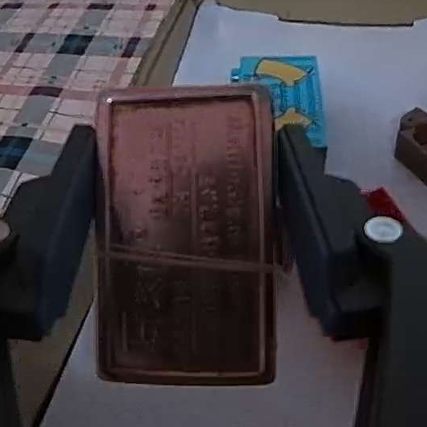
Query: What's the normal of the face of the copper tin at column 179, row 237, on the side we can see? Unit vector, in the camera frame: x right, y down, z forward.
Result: x=-0.04, y=-0.04, z=-1.00
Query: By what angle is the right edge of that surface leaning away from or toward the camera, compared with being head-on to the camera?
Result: 6 degrees toward the camera
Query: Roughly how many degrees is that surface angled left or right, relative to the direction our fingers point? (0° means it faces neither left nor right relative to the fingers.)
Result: 8 degrees left
